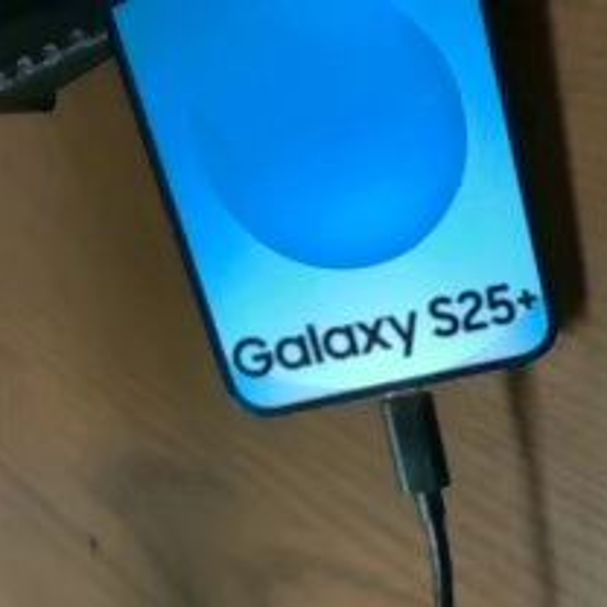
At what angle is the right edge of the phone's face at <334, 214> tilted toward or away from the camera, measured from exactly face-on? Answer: 15° toward.
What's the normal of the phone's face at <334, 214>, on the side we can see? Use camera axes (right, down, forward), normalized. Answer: [-0.29, 0.21, -0.93]
